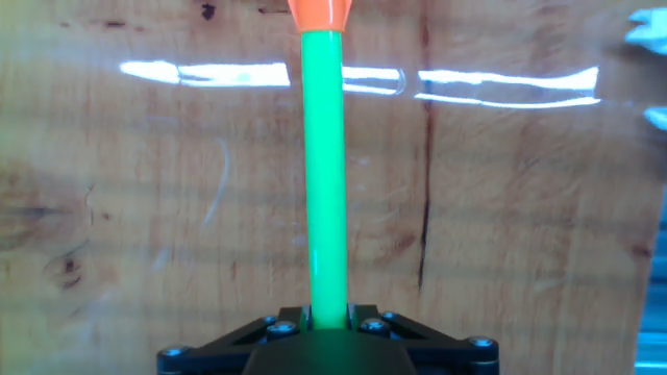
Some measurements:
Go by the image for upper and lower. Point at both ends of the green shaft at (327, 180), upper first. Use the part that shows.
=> (322, 31) and (331, 328)
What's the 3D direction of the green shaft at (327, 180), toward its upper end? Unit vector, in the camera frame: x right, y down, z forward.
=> [-0.03, -0.99, -0.10]
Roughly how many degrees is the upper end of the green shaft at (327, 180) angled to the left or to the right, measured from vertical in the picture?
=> 2° left
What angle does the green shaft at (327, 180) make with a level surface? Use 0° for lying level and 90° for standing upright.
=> 4°
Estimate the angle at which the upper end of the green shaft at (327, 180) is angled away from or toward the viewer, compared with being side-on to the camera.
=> 5° toward
